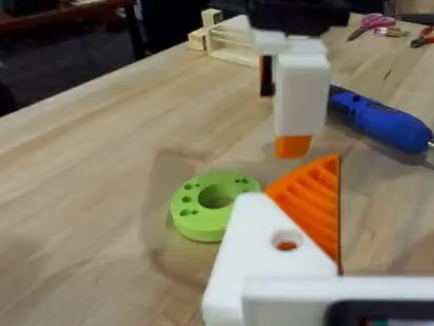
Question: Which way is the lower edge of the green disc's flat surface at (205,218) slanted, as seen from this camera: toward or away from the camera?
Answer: Toward

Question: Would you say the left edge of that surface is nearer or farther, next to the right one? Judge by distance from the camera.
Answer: Farther

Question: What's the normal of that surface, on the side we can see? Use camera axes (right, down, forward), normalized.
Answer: [-0.12, -0.80, -0.59]

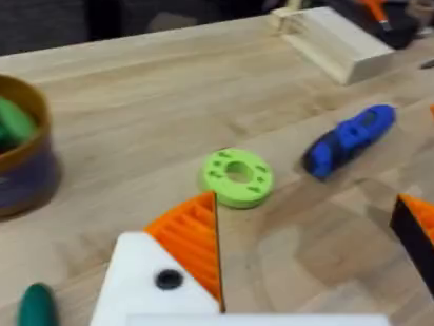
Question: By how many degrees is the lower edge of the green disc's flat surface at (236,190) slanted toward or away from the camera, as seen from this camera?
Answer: Toward by 40°

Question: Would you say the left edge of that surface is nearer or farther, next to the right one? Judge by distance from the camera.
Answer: Nearer

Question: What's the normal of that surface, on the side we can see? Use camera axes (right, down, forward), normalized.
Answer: [0.16, -0.69, -0.71]

